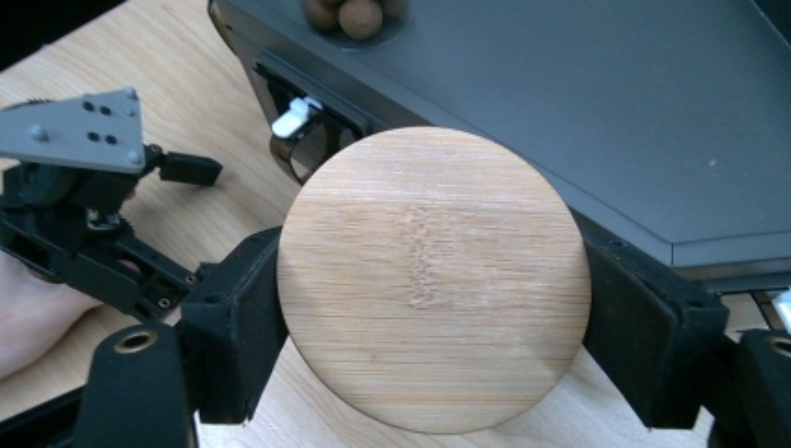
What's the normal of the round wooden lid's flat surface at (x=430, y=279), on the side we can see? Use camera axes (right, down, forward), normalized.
(0.03, -0.11, -0.99)

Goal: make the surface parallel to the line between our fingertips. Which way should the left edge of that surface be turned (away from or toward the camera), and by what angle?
turn it away from the camera by 1°

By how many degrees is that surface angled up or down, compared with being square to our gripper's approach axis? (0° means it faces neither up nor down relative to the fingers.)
up by 24°

